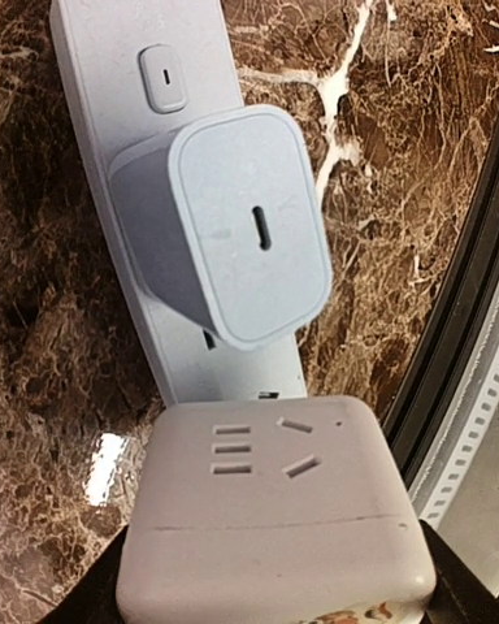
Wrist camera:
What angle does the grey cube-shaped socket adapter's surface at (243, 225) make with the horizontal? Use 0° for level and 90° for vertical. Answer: 2 degrees
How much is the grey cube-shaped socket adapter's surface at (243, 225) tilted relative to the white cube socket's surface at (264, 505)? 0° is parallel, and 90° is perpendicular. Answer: 83 degrees
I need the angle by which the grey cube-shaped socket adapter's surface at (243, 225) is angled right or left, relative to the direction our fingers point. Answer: right by 32 degrees
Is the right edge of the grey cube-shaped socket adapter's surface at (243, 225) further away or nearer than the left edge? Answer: further away
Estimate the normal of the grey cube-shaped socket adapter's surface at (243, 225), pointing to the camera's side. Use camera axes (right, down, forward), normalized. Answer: (0.48, 0.20, -0.85)
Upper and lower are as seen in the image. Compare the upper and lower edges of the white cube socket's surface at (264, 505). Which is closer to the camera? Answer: lower
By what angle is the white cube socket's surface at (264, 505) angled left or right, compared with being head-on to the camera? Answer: left by 2 degrees
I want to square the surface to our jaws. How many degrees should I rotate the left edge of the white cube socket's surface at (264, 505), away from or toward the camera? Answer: 0 degrees
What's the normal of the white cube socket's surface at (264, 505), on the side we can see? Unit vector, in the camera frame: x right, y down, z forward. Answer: (-0.04, -0.92, -0.39)
